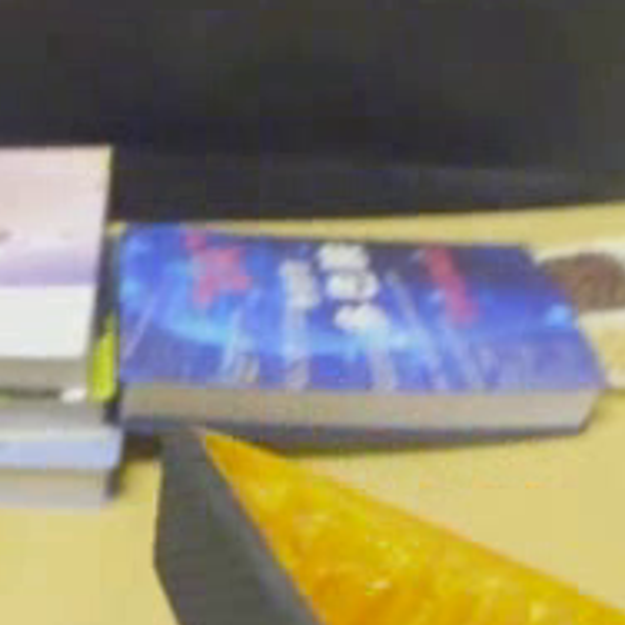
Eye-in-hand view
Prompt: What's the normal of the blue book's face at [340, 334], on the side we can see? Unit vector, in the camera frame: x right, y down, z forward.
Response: x=0.17, y=-0.82, z=-0.54

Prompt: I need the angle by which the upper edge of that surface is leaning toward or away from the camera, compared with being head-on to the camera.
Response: 56° away from the camera

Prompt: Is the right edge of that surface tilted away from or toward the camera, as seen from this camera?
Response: Away from the camera

